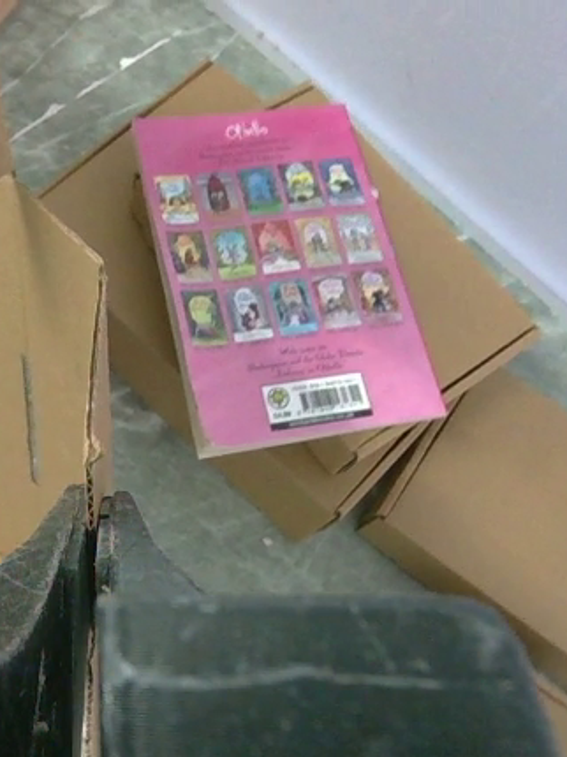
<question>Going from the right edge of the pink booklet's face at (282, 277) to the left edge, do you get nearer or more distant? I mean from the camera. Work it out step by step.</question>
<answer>Normal (right, down, forward): x=0.26, y=-0.37, z=-0.89
Result: nearer</answer>
